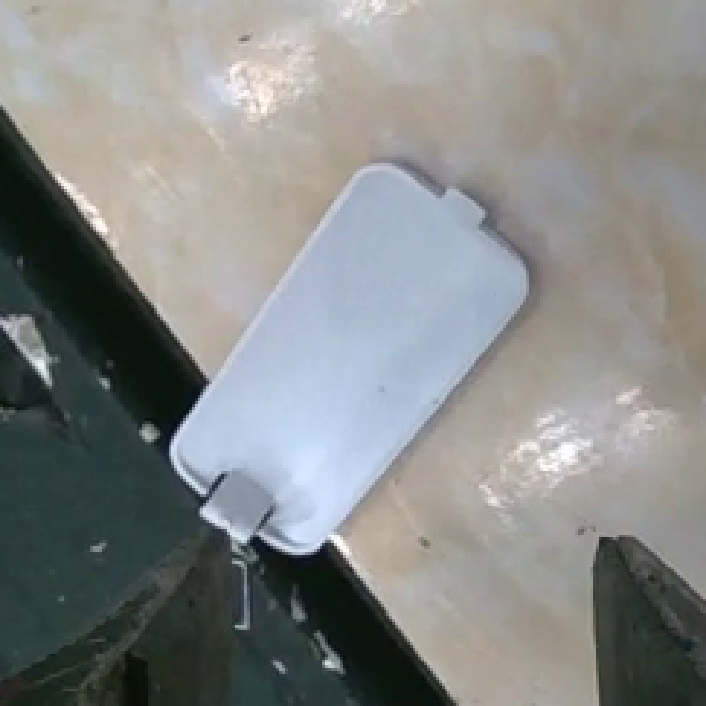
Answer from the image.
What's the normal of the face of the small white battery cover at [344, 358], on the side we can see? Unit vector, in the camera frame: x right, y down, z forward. (-0.28, 0.35, -0.89)
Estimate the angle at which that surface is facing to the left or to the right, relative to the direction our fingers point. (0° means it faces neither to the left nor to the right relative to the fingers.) 14 degrees to the left
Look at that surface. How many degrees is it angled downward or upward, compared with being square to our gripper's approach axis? 27 degrees upward
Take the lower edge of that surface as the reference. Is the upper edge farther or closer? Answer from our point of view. Closer
